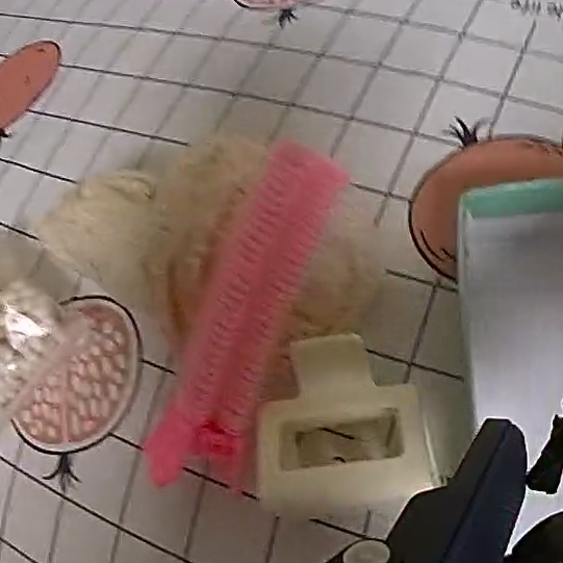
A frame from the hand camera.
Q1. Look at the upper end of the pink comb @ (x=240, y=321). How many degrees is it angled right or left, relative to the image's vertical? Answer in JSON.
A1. {"direction": "right", "degrees": 21}

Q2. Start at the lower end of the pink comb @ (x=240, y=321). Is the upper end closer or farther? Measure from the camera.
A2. Closer

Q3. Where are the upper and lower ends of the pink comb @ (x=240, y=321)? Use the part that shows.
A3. (x=317, y=152) and (x=184, y=497)

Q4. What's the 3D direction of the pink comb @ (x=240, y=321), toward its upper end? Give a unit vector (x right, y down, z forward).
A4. (0.41, -0.88, -0.23)

